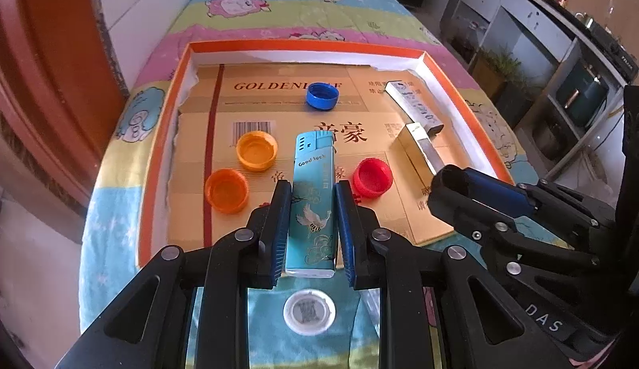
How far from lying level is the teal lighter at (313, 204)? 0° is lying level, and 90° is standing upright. 5 degrees
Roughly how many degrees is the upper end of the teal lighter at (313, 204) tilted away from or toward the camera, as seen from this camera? away by 21 degrees
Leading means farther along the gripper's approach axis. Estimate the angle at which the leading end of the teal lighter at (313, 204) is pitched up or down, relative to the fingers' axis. up by 37 degrees
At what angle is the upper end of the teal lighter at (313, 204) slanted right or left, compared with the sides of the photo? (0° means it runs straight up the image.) right by 3 degrees
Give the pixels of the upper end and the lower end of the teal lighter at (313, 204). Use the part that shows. (316, 130) and (310, 277)
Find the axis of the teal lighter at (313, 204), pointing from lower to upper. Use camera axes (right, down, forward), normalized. x=0.03, y=-0.92, z=0.40
